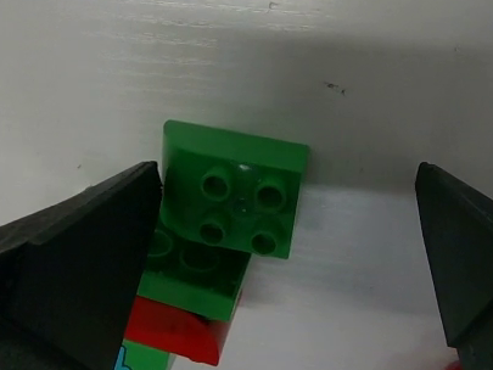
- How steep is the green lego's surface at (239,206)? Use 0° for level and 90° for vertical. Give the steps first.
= Normal (right, down, forward): [-0.24, 0.42, -0.87]
Up: [-0.22, 0.47, -0.86]
Result: 3°
